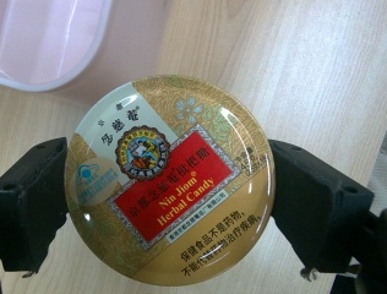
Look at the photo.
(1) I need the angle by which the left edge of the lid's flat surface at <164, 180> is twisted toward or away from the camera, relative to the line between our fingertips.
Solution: Away by 5 degrees
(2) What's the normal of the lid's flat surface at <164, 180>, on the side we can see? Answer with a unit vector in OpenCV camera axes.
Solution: (0.10, 0.06, -0.99)
